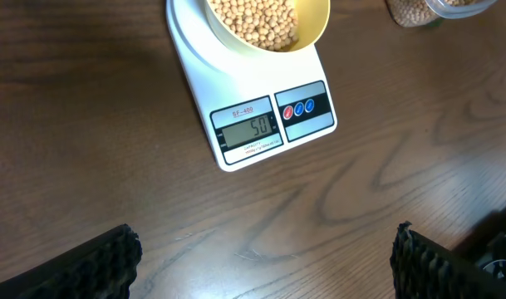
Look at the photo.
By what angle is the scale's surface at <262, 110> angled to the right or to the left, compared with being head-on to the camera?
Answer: 24 degrees to the right
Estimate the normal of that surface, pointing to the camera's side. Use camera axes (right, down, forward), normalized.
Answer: x=0.36, y=-0.01, z=-0.93
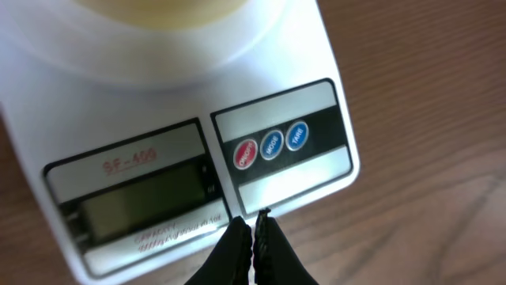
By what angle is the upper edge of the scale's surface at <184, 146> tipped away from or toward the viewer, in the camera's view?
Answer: 5 degrees toward the viewer
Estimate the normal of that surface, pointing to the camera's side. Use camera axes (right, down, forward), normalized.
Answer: x=0.25, y=0.07, z=-0.96
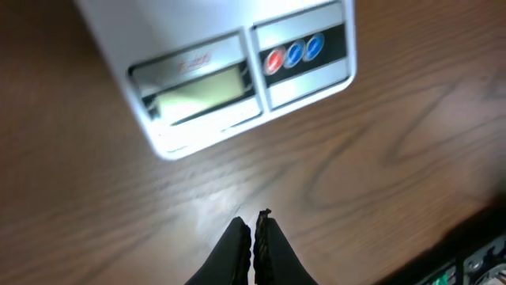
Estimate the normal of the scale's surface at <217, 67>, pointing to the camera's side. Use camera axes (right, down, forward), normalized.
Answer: x=0.36, y=0.38, z=-0.85
